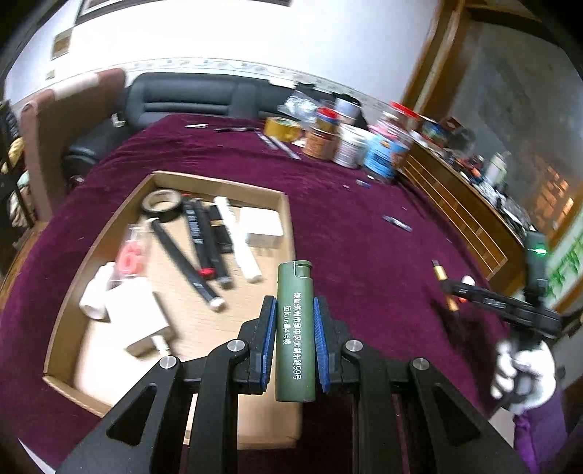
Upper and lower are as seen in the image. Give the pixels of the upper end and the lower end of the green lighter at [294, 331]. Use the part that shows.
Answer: [293, 260] and [296, 402]
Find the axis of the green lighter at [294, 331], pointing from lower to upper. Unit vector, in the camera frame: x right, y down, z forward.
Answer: [-0.01, -0.79, 0.61]
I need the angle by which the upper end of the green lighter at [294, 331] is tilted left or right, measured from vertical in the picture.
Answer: 1° left
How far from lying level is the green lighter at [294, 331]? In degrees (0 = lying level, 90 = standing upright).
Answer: 10°
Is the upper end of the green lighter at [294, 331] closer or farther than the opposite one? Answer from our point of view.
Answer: farther
